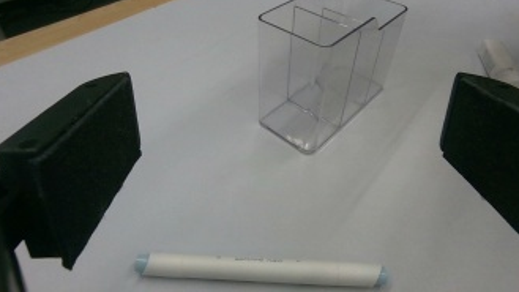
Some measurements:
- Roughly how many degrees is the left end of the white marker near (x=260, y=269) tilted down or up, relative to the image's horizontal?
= 2° up.
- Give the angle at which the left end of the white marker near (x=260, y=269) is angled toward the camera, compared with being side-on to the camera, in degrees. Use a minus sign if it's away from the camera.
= -2
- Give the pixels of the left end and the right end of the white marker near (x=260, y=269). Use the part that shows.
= (x=135, y=265) and (x=386, y=272)
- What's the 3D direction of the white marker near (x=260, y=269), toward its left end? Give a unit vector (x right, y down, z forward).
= [-1.00, -0.02, 0.04]
